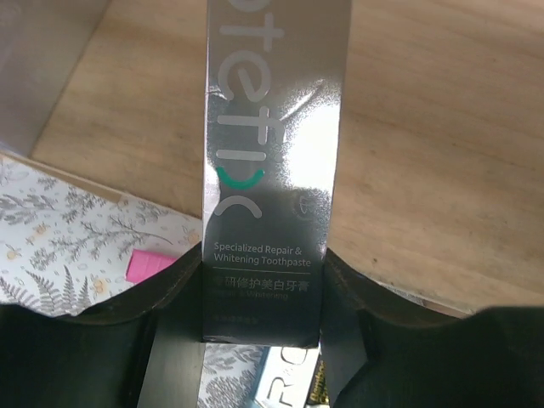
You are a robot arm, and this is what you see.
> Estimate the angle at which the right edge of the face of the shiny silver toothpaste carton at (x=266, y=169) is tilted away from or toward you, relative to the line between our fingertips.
toward me by 1 degree
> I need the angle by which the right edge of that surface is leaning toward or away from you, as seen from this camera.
toward me by 1 degree
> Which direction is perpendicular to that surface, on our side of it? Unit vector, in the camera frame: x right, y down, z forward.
x=0.01, y=0.14, z=-0.99
